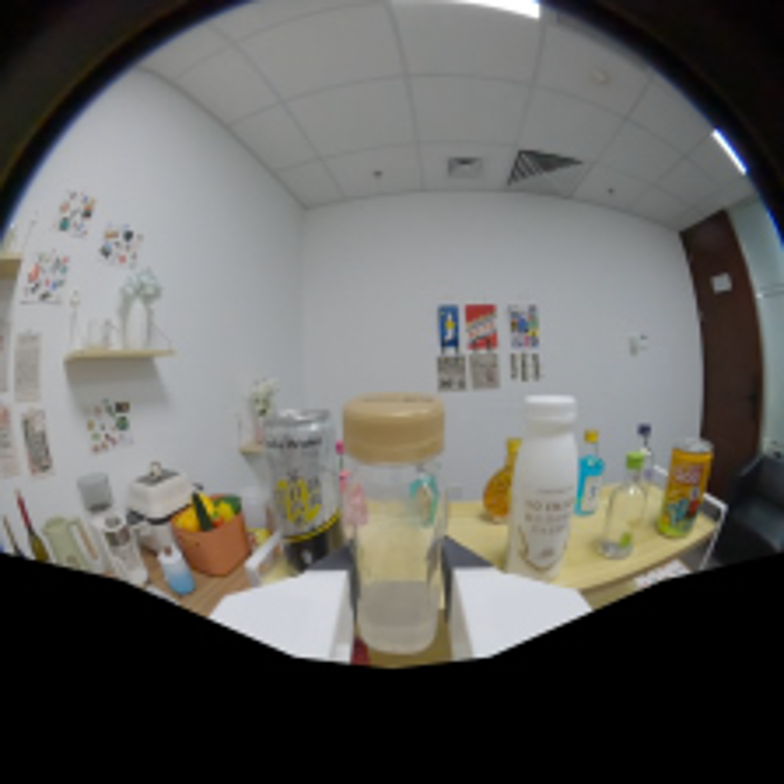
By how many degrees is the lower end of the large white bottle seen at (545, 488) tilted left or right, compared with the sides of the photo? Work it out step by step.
Ends: lower (527, 577); upper (552, 396)
Result: left by 8°
